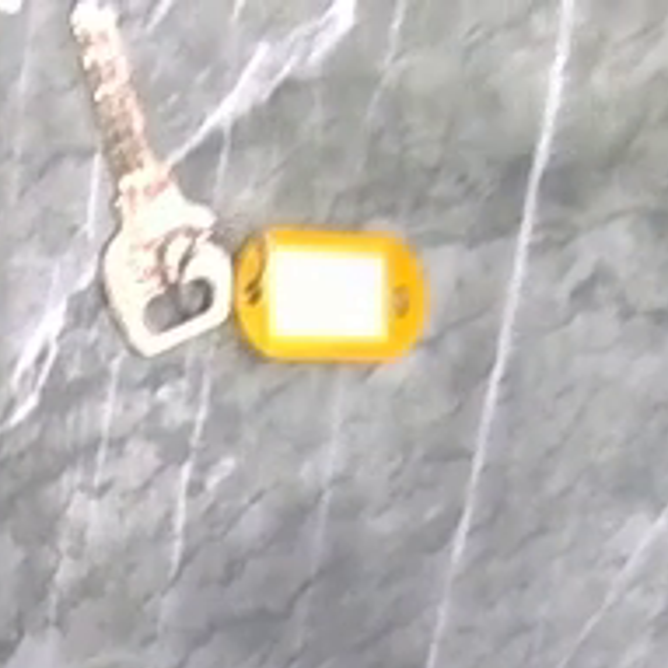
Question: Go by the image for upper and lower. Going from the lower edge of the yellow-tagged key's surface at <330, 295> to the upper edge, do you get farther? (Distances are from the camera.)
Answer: yes

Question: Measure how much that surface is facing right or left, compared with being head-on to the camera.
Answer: 46 degrees right

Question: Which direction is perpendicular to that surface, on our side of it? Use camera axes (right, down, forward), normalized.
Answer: (0.72, -0.09, -0.69)

